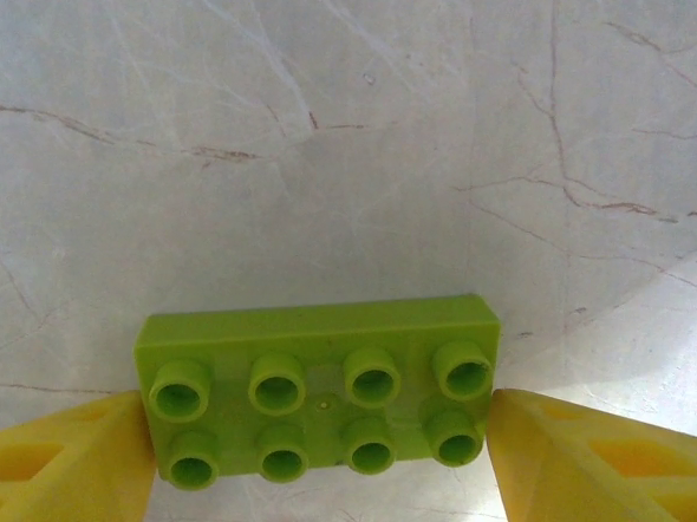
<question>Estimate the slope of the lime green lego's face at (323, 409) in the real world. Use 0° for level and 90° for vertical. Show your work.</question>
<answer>Normal (right, down, forward): x=0.14, y=0.40, z=-0.91
Up: x=0.14, y=0.42, z=-0.90
Result: 1°</answer>
